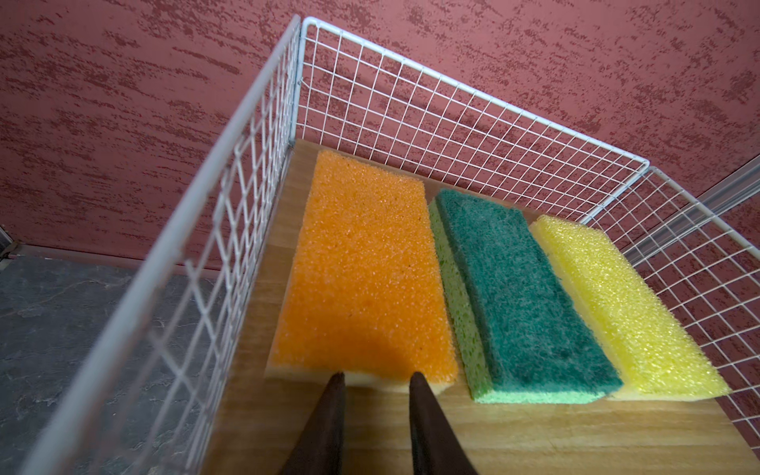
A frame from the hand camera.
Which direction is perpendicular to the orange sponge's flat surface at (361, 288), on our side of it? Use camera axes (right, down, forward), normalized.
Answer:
x=0.31, y=-0.62, z=-0.72
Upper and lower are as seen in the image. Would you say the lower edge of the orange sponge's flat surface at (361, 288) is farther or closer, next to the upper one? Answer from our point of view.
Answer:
closer
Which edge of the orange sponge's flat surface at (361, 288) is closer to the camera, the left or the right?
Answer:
left
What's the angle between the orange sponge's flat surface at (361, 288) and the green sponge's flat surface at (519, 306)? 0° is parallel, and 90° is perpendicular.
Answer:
2 degrees
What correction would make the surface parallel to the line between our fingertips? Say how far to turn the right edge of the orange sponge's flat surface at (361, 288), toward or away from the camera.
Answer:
turn it toward the camera by 17 degrees
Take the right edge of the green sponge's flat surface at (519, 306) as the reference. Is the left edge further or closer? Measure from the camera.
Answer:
closer
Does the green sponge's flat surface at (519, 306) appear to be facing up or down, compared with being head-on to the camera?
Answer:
up
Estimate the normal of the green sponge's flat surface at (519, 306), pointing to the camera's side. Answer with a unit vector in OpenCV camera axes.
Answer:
x=0.34, y=-0.64, z=-0.69
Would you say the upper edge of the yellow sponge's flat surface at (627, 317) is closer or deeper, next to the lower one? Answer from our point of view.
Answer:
deeper
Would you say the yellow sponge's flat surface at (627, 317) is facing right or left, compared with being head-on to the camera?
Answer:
right
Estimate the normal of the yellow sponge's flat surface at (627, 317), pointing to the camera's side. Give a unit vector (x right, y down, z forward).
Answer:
x=0.33, y=-0.64, z=-0.69
